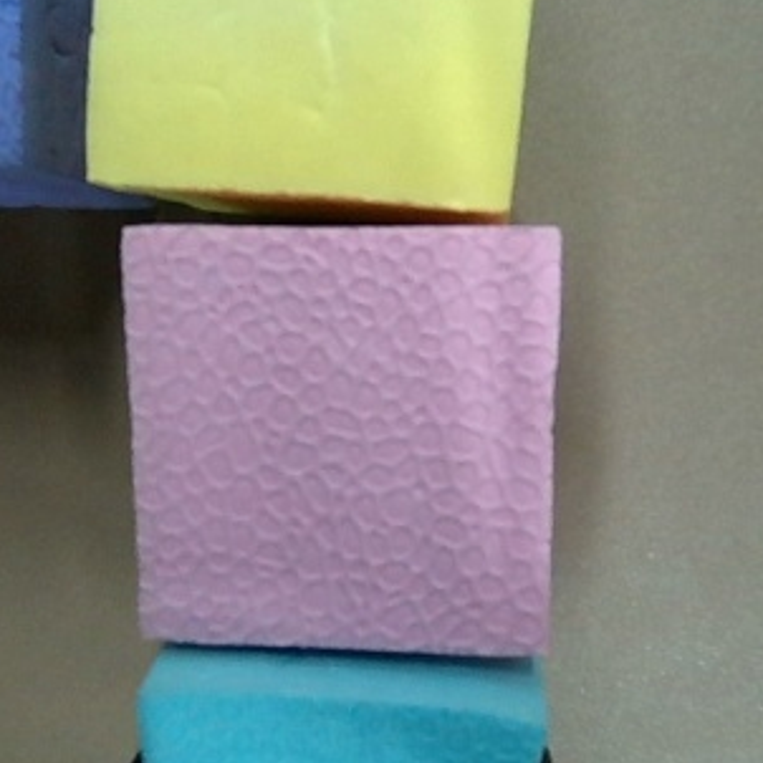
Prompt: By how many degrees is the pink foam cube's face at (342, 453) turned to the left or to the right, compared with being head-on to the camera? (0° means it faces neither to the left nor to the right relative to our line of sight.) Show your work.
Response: Normal (right, down, forward): [-0.09, 0.07, -0.99]
Result: 7 degrees left

